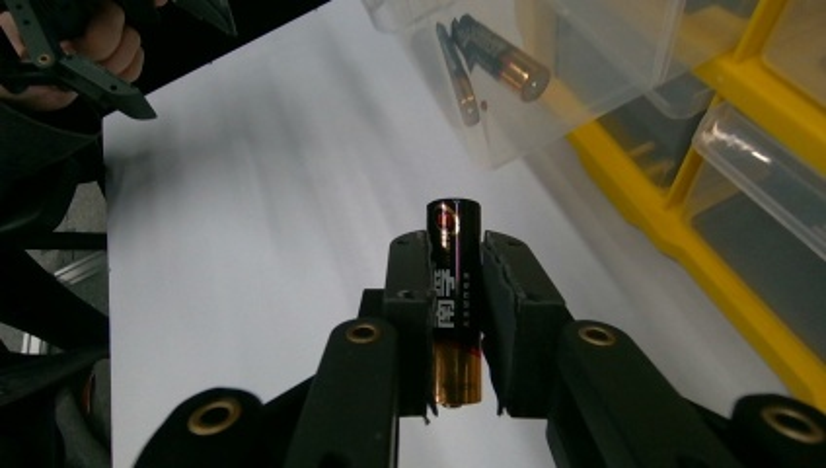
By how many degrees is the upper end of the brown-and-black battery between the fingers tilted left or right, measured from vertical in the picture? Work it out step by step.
Ends: upper column 454, row 199; lower column 460, row 406
Result: left by 2°
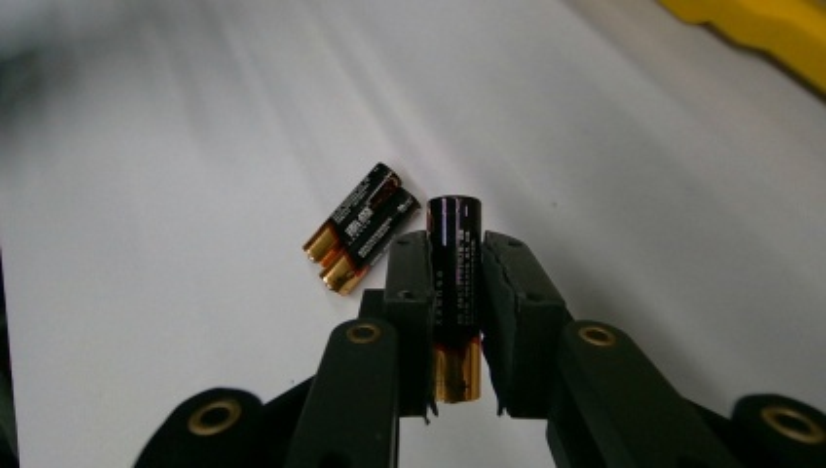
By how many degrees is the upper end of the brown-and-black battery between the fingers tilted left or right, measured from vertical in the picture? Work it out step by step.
Ends: upper column 457, row 195; lower column 458, row 402
Result: 0°
